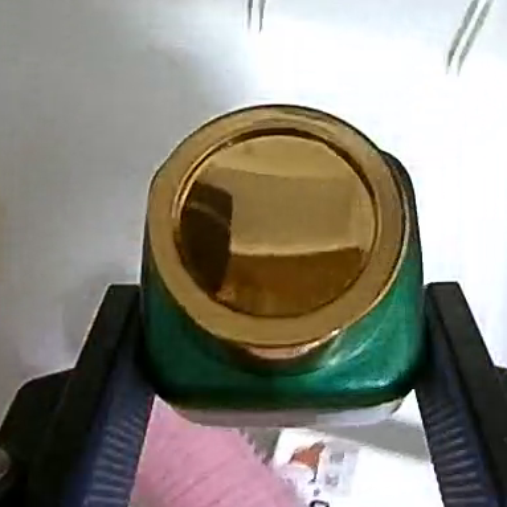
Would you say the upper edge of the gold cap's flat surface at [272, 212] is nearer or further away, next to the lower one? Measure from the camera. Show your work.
Normal (right, down, forward): [-0.10, -0.24, -0.97]
Result: Further away.
